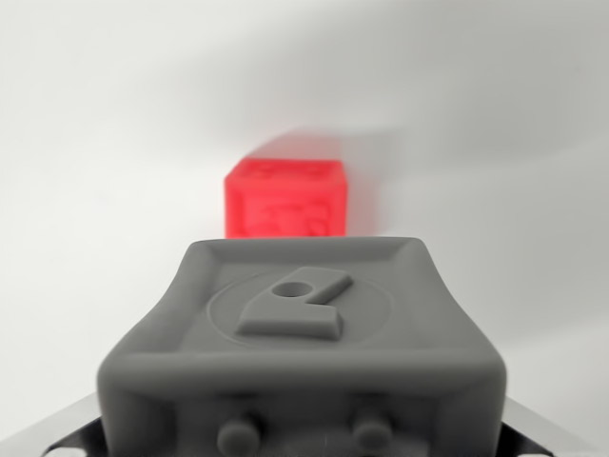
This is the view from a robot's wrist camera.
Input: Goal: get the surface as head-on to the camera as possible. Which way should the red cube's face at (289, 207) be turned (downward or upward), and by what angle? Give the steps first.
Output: Normal (right, down, forward): x=-0.03, y=0.31, z=-0.95
Result: turn it up by 16°
